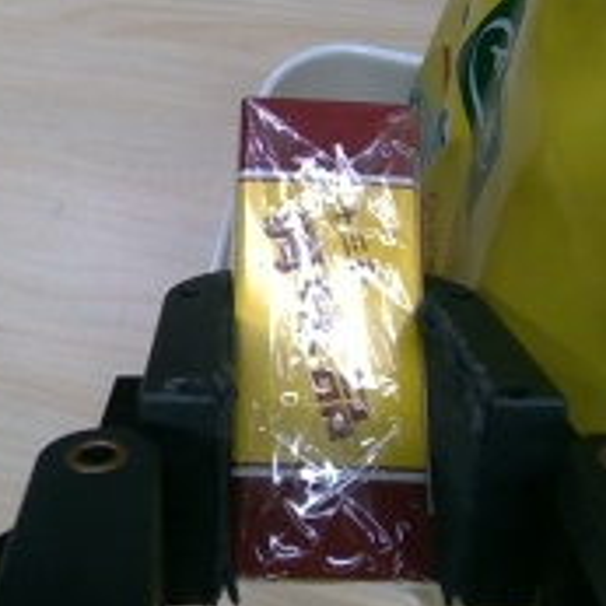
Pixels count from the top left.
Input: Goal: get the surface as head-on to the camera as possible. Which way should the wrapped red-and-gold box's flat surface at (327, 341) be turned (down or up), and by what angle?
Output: turn it 10 degrees down
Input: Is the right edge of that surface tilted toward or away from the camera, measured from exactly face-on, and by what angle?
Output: 5 degrees away from the camera
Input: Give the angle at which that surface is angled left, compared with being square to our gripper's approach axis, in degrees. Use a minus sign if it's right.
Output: 2
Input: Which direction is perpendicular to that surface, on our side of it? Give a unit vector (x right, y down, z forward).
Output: x=0.06, y=-0.23, z=-0.97
